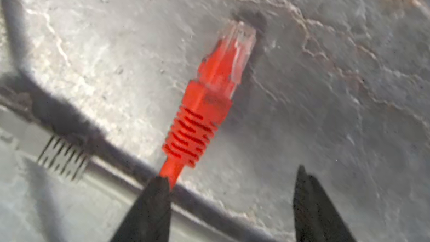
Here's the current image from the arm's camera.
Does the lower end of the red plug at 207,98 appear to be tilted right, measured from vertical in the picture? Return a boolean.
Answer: false
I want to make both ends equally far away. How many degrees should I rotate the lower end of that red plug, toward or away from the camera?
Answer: turn it 5° toward the camera
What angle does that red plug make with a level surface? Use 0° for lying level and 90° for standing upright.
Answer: 14°
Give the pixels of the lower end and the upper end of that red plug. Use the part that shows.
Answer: 166,184 and 244,22
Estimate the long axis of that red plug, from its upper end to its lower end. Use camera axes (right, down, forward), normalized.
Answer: x=-0.46, y=0.88, z=0.12
